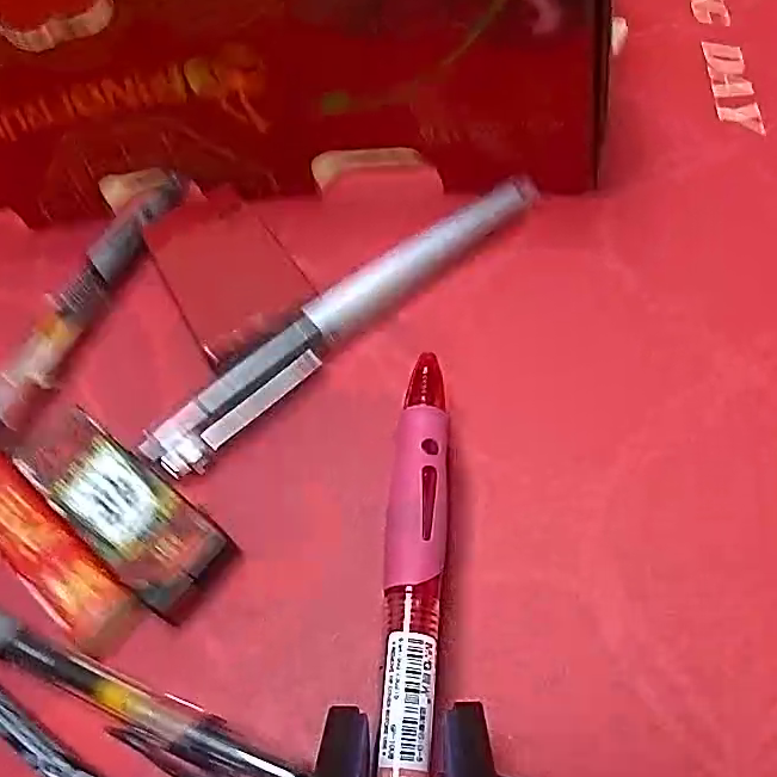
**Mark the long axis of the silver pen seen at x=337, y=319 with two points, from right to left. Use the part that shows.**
x=531, y=184 and x=152, y=466

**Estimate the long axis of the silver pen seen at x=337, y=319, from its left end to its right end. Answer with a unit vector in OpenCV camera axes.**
[0.74, -0.60, 0.32]

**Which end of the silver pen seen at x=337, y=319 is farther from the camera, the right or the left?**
right

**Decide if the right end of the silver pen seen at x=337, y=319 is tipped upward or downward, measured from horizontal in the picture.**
up

